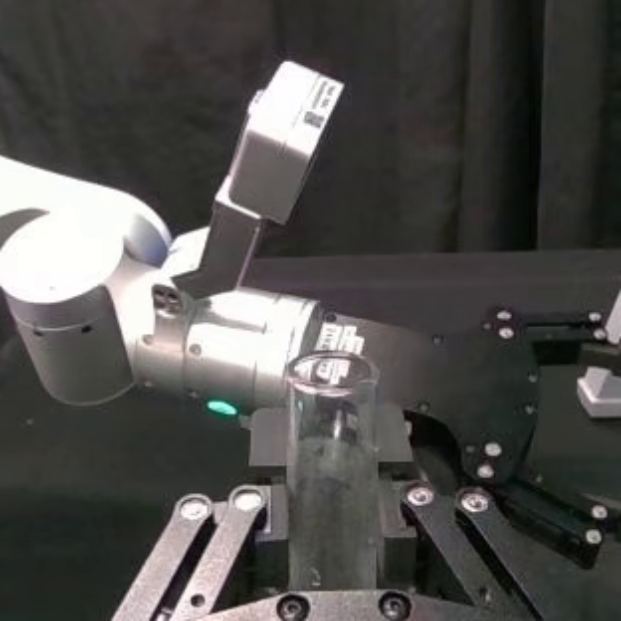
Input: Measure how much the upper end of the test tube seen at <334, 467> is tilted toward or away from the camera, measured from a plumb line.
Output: away from the camera by 23°
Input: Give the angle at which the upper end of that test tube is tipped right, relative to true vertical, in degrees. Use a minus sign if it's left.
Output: 3
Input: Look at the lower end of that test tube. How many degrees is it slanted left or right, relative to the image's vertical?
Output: left by 1°
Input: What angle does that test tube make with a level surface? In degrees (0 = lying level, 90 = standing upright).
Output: 67°
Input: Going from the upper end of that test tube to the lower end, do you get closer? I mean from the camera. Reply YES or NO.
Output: NO
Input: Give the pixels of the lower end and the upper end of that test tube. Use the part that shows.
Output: <331, 591> and <336, 353>
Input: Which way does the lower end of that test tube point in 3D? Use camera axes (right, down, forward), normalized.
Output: x=-0.03, y=0.99, z=0.11
